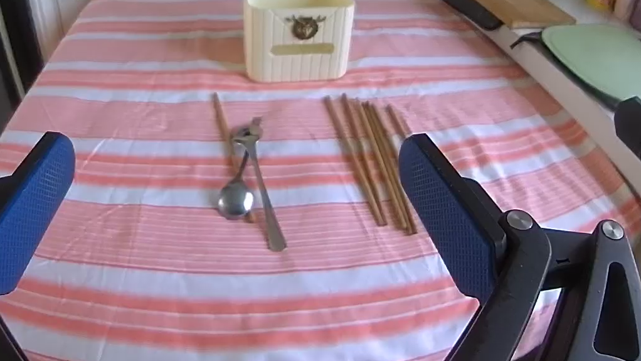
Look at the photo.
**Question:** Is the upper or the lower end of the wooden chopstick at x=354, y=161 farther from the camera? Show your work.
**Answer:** Ends: lower x=382, y=226; upper x=324, y=96
Axis, upper to lower (right, down, forward): x=0.25, y=0.74, z=-0.63
Result: Upper.

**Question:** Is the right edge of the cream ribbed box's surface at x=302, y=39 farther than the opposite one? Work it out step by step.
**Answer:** Normal (right, down, forward): x=0.20, y=0.74, z=-0.64
Result: Yes.

